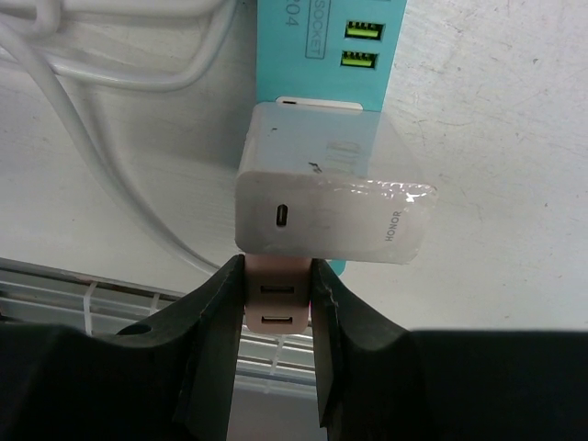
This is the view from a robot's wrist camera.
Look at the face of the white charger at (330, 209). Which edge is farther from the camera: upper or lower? Lower
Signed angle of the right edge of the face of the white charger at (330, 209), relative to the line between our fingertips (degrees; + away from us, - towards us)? 1
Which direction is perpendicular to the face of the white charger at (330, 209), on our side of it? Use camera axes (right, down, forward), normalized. [0.01, 0.56, -0.83]
